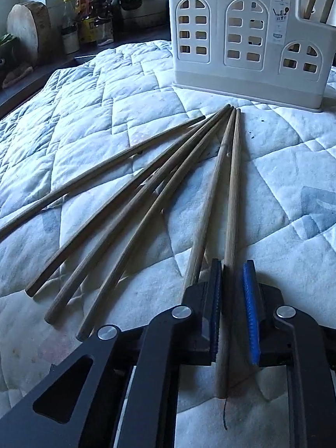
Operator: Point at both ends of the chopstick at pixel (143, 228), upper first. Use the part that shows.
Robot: (220, 121) and (79, 339)
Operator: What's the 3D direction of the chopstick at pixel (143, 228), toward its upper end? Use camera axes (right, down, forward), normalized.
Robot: (0.47, -0.76, 0.44)
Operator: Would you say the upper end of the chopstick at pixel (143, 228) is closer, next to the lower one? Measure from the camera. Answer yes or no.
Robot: No.
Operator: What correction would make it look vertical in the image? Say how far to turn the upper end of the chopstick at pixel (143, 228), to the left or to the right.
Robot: Turn it left by 33°.
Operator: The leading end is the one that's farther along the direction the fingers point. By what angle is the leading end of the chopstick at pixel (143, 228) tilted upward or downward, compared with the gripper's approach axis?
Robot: Up by 36°.
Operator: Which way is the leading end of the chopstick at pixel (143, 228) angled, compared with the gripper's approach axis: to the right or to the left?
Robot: Right.
